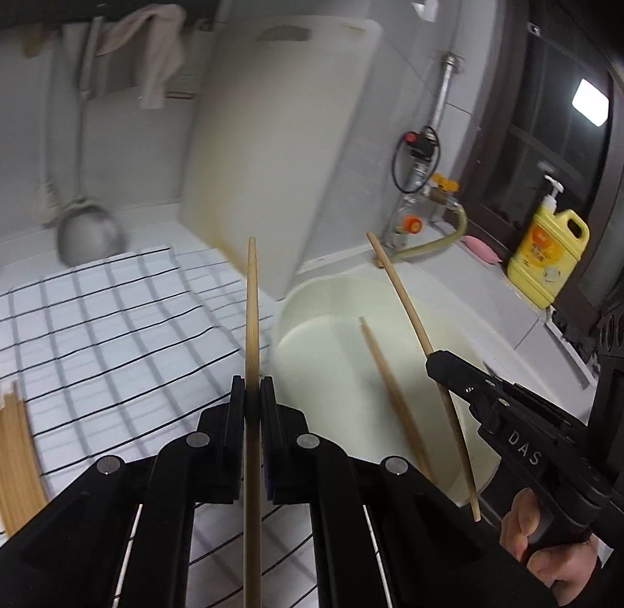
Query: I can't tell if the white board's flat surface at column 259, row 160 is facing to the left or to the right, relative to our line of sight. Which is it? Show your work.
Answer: Normal (right, down, forward): [-0.55, 0.28, -0.79]
Result: To the left
